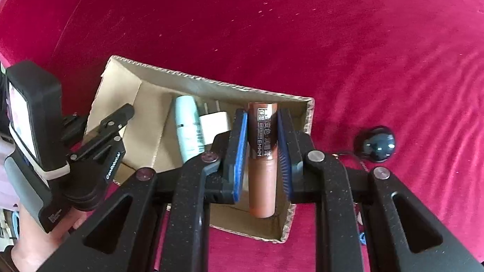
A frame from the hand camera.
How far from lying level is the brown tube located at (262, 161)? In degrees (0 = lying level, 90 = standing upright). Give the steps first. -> Ends: upper (261, 102); lower (263, 218)
Axis, lower to upper (right, down, forward): (-0.03, -0.93, -0.36)
Up: (-0.19, -0.05, -0.98)
Result: 24 deg.
